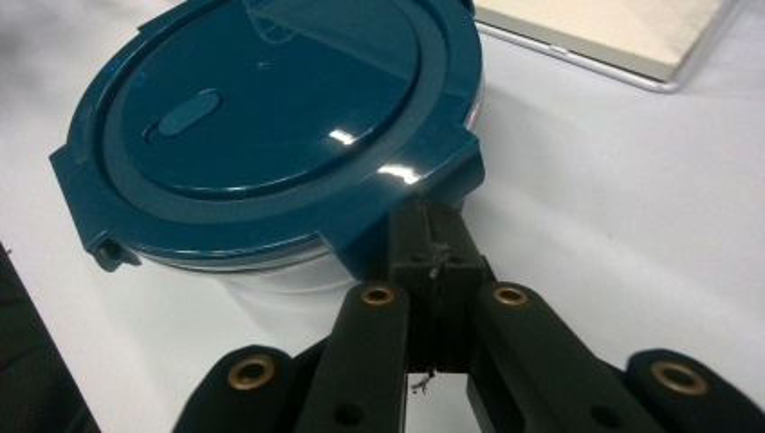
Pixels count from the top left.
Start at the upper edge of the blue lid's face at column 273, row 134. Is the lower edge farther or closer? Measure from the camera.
Closer
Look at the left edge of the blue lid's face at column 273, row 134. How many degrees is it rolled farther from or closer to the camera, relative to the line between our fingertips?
10 deg farther from the camera
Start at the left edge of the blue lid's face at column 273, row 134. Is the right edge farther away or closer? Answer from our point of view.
Closer
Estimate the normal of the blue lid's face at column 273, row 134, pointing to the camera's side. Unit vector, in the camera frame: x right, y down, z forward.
(-0.17, -0.50, -0.85)
